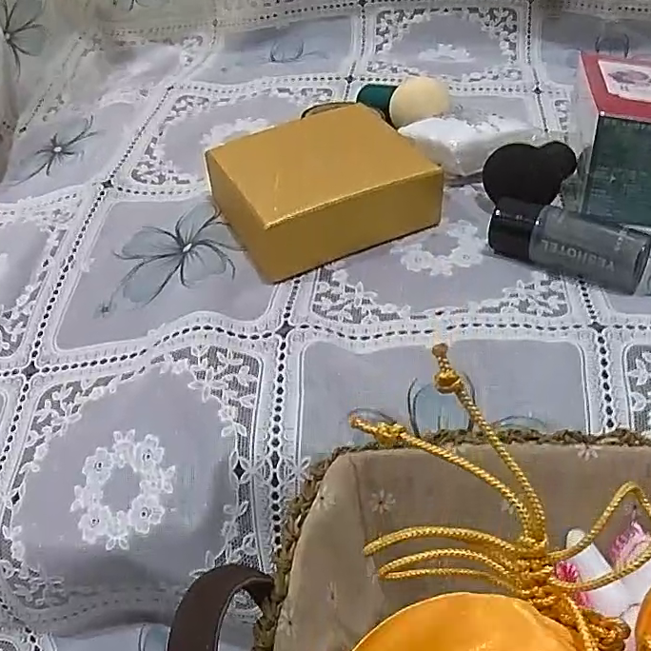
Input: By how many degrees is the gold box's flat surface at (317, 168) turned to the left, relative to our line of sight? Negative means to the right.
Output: 9
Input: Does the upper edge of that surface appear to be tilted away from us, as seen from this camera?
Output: Yes.
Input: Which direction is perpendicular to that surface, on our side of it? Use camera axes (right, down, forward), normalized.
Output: x=-0.09, y=-0.69, z=-0.72
